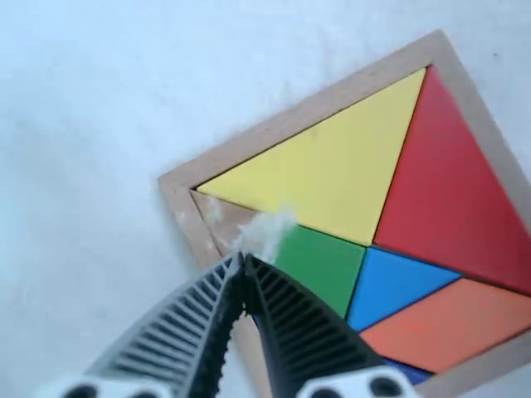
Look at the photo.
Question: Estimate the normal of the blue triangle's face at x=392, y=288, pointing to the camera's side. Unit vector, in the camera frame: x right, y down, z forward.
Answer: [-0.10, -0.05, -0.99]

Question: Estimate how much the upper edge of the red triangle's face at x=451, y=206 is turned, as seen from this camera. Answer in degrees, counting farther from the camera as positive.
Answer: 3

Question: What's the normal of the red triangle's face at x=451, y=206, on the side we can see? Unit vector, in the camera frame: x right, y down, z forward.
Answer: [-0.11, -0.07, -0.99]

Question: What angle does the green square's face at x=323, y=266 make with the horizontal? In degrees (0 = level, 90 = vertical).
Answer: 2 degrees

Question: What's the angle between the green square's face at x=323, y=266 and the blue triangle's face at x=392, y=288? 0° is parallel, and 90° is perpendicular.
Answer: 3 degrees

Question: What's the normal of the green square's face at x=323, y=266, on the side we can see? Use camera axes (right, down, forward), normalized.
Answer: [-0.15, -0.04, -0.99]

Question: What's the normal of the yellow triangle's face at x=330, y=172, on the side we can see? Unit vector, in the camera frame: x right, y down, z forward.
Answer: [-0.12, -0.07, -0.99]

